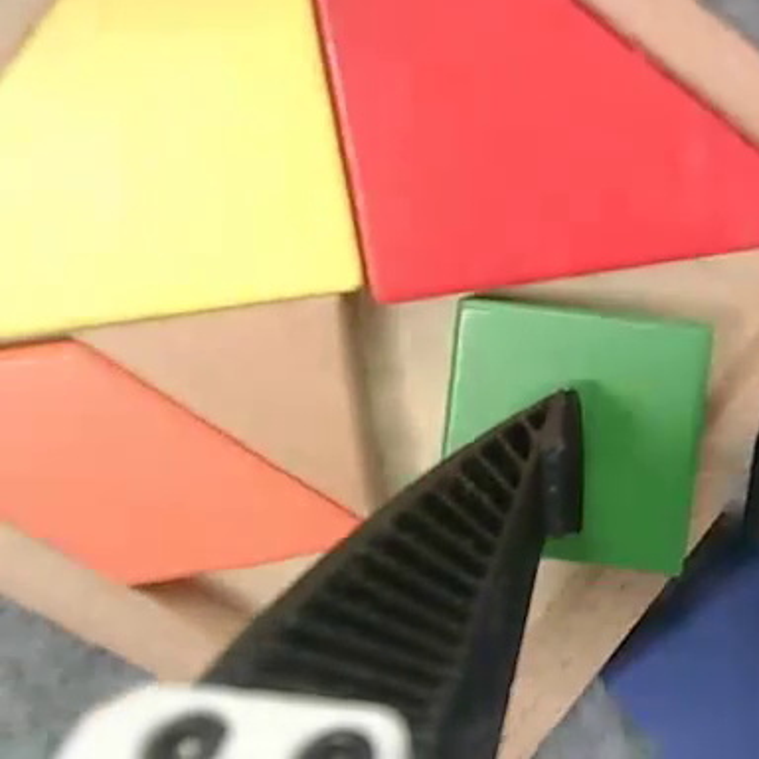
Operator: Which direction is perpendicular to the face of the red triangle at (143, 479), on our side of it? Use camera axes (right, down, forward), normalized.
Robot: [-0.08, 0.28, -0.96]
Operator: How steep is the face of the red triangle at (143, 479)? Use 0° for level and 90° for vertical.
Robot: 1 deg.
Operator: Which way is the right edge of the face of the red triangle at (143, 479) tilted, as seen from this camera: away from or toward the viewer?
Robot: Toward the viewer.
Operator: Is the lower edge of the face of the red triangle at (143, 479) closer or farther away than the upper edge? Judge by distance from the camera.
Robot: Farther away.
